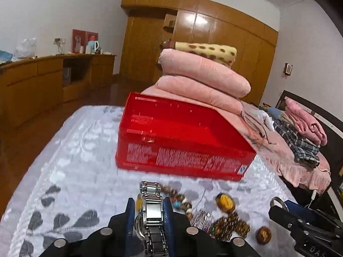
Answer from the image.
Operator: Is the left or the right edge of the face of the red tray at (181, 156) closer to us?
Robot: left
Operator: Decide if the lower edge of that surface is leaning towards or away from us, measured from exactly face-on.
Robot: away
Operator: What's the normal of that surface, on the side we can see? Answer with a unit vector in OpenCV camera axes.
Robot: (0.16, 0.43, -0.89)
